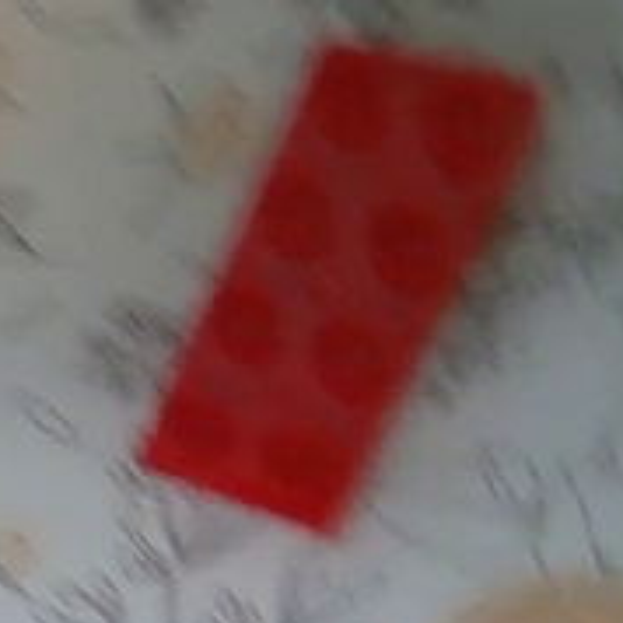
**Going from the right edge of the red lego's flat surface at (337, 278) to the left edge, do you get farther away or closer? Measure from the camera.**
farther away

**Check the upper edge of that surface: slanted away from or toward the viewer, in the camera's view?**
away from the viewer

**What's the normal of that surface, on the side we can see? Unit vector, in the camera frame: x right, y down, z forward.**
(-0.19, -0.25, -0.95)

